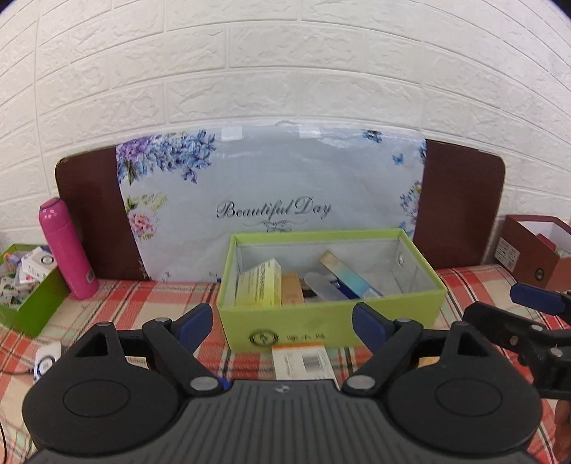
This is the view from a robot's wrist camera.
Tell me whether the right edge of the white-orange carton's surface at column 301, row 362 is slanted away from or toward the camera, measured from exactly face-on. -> Away from the camera
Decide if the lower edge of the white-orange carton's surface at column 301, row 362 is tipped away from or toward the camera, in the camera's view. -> Toward the camera
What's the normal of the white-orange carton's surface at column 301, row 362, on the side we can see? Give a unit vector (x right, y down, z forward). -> x=0.09, y=-0.91, z=-0.40
